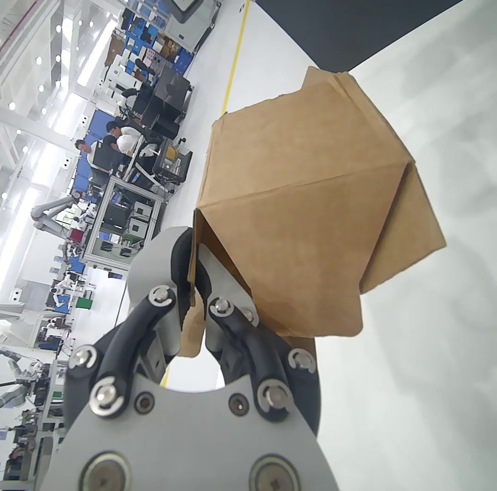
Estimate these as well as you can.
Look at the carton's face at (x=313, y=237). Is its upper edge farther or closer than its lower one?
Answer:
Closer.
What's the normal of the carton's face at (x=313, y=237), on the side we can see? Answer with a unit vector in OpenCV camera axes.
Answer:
(-0.06, 0.30, -0.95)
